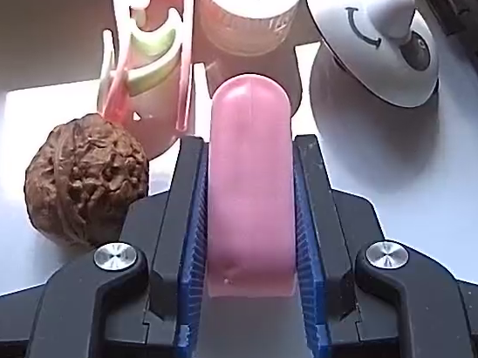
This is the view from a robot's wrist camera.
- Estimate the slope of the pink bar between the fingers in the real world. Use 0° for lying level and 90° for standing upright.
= 7°
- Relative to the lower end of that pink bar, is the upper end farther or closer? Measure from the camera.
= farther
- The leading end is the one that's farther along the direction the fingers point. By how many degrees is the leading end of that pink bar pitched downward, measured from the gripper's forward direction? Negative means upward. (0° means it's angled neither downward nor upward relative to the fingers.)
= -44
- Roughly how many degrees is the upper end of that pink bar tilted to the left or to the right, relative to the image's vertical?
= to the right by 2°
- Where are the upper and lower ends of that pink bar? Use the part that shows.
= (255,75) and (247,296)
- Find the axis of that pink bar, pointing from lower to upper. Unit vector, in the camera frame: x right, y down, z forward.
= x=0.04, y=-0.97, z=0.23
